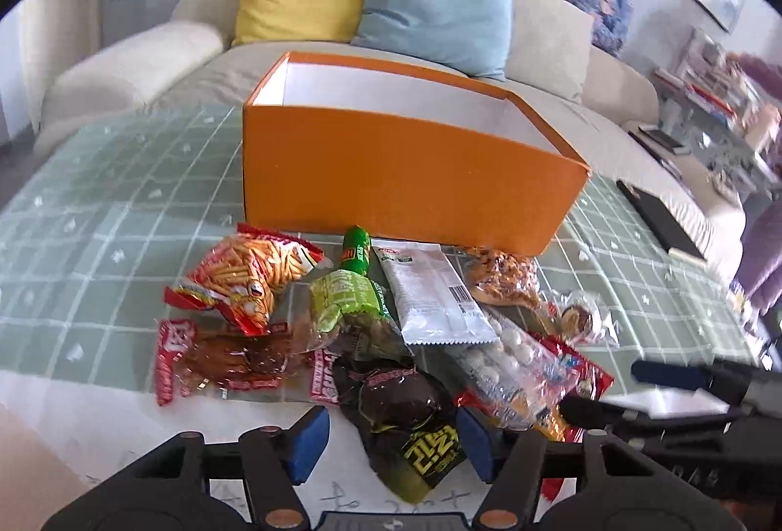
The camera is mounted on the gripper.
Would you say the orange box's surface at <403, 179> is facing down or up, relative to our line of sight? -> down
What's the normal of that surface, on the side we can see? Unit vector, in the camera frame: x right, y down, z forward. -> [0.09, 0.70, -0.71]
